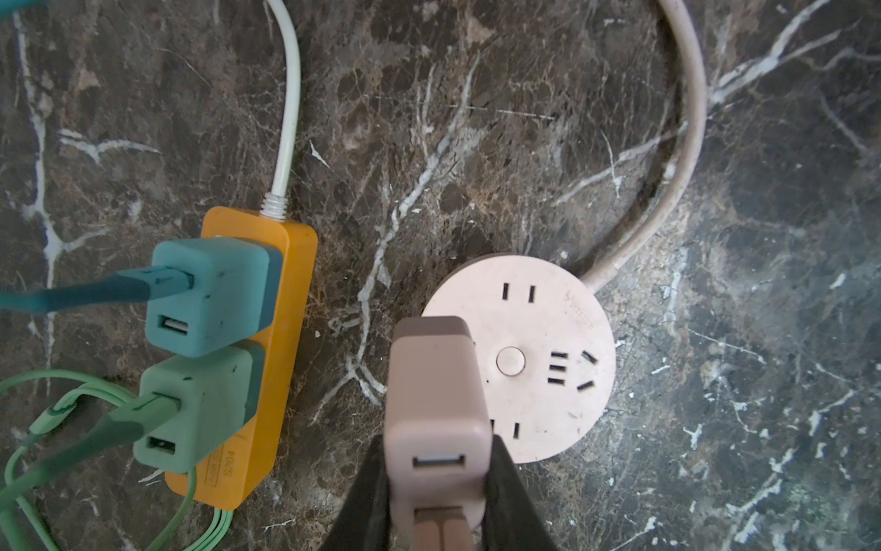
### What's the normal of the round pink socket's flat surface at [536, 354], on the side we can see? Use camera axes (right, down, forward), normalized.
x=-0.09, y=0.09, z=-0.99

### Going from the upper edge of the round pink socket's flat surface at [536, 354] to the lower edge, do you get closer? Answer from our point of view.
no

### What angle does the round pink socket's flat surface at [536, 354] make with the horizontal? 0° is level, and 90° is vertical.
0°

